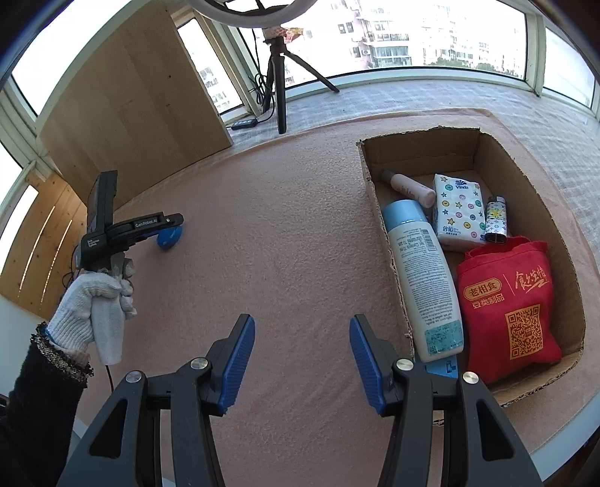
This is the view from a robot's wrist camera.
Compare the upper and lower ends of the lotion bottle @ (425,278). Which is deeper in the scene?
upper
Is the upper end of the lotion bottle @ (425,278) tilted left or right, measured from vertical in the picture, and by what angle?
15 deg left
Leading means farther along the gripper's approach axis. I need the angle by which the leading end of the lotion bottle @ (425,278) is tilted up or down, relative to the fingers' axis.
47 deg up
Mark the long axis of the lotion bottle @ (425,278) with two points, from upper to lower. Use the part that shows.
(399,199) and (442,358)
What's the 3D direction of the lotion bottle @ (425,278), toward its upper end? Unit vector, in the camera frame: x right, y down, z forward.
[-0.05, -0.84, 0.54]
